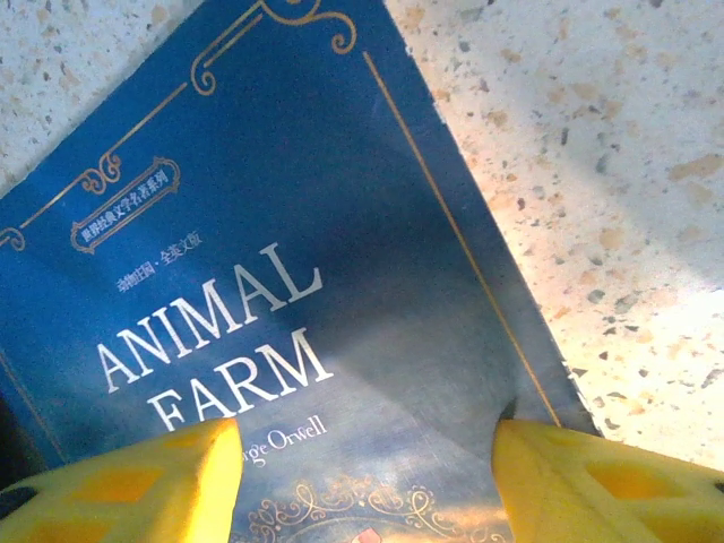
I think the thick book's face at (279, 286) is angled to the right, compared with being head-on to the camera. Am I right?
No
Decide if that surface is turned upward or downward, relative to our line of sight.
Downward
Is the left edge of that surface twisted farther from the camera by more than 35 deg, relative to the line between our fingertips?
No
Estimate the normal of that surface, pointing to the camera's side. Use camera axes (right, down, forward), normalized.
[-0.26, 0.20, -0.95]
